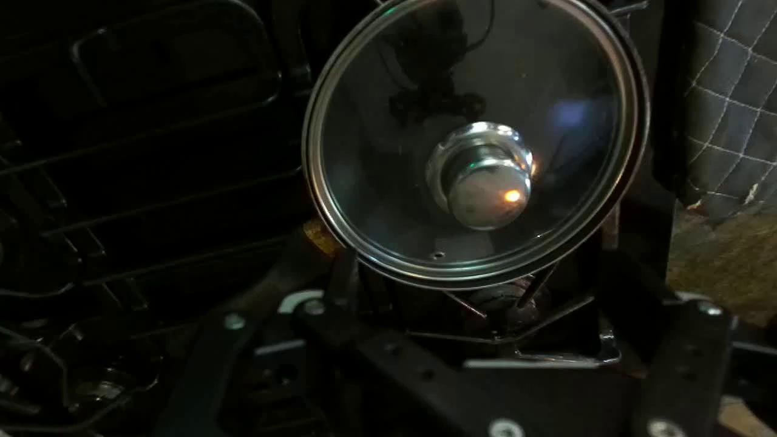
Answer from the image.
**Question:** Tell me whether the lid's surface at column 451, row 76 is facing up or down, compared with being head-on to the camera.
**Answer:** down

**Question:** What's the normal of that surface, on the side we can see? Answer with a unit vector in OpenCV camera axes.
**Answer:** (0.06, 0.59, -0.81)

